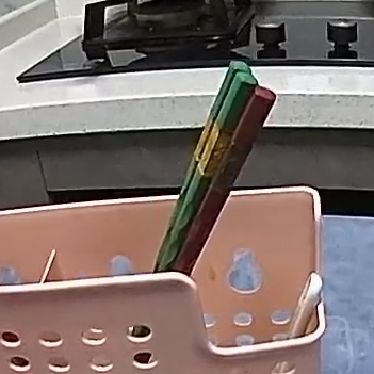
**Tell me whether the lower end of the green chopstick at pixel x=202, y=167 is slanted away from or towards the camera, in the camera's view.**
away

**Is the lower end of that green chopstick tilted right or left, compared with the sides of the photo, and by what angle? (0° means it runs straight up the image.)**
22° left

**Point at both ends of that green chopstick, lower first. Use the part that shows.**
x=160, y=272 and x=247, y=63

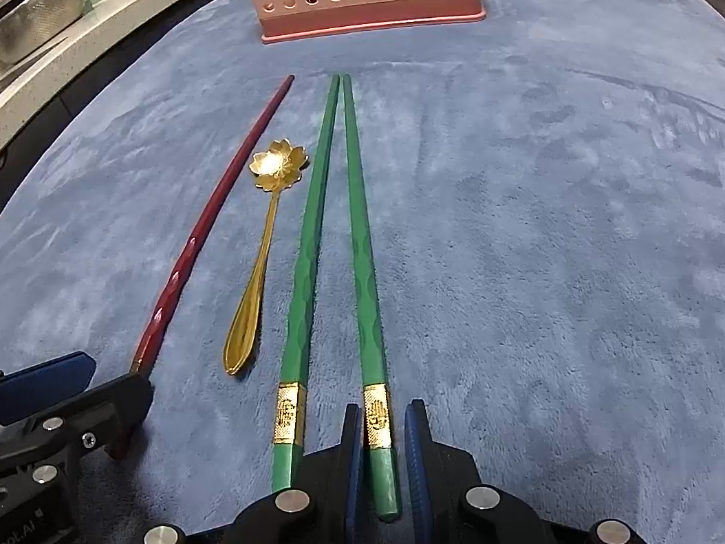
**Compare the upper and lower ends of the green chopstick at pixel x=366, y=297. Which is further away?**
upper

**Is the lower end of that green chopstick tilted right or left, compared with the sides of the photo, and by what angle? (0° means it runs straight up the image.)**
5° right

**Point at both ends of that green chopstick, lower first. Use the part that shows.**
x=388, y=521 and x=347, y=74

